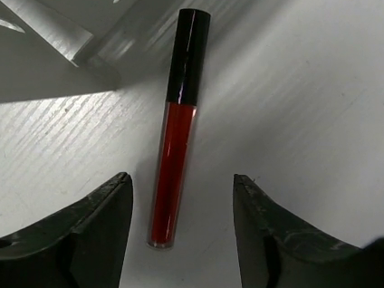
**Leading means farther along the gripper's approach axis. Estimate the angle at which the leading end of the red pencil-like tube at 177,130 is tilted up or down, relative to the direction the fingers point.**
up by 50 degrees

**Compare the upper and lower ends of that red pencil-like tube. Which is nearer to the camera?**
upper

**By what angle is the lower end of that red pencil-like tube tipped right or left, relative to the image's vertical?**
left by 9 degrees

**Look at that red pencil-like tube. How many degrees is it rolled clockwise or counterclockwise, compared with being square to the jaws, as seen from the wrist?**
clockwise by 12 degrees

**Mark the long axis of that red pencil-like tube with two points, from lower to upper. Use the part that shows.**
159,249 and 195,9

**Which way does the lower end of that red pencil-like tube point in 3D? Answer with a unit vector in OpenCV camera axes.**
[-0.16, 0.97, 0.20]

